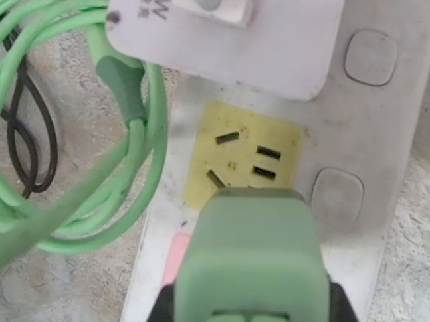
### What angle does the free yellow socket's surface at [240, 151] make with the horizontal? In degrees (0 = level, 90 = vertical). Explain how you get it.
Normal (right, down, forward): x=-0.25, y=0.18, z=-0.95
Up: x=-0.25, y=0.17, z=-0.95
Result: 0°.

